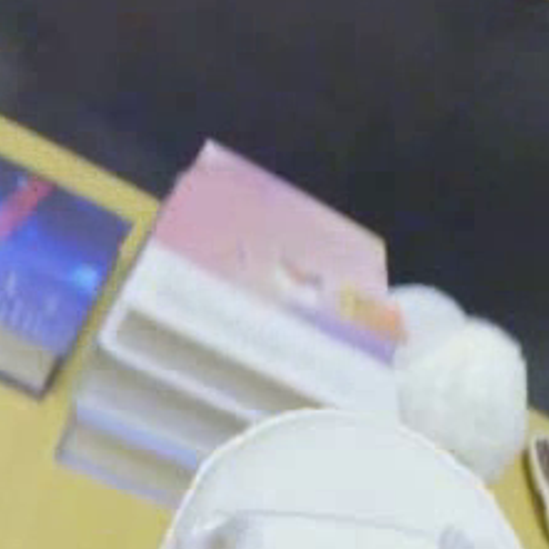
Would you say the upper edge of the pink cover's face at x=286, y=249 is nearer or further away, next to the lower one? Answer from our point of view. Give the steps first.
Normal (right, down, forward): [0.52, -0.73, -0.44]
Result: Further away

